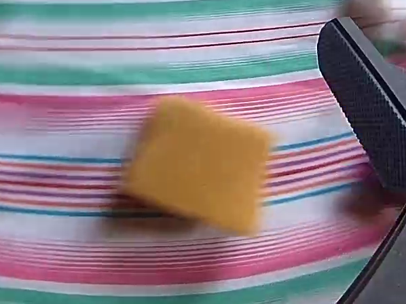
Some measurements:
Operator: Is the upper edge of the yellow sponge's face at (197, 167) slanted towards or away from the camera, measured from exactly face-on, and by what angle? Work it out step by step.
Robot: Normal (right, down, forward): (0.12, -0.16, -0.98)
Result: Away by 7 degrees
